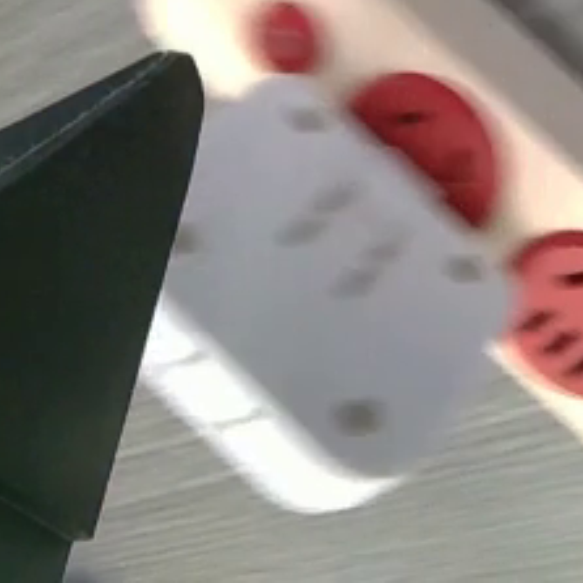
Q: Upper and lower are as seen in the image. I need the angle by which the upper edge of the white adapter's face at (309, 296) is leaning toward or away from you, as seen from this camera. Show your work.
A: Normal (right, down, forward): [0.31, -0.37, -0.88]
Result: 23 deg away from me.
